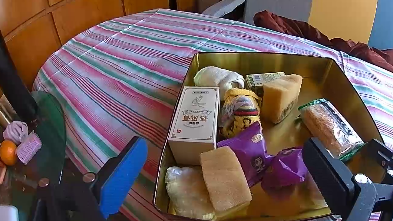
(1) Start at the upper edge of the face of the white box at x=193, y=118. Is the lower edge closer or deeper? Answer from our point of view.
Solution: Closer.
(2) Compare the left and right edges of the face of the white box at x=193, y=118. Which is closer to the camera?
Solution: Right.
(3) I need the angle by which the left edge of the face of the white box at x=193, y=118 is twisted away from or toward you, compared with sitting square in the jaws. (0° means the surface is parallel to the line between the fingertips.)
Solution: Away by 3 deg.
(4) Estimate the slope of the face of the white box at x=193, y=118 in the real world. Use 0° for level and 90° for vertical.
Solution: 4 deg.
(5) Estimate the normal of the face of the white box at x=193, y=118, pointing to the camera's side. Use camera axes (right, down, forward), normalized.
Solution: (-0.13, -0.70, -0.70)
